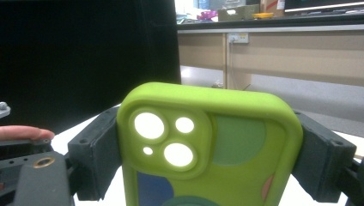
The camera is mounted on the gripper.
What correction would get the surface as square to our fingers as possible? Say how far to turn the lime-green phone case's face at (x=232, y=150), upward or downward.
0 deg

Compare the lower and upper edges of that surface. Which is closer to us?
Upper

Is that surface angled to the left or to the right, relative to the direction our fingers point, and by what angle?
Left by 7 deg

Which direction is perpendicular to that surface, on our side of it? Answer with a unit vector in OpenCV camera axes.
x=-0.11, y=0.30, z=-0.95

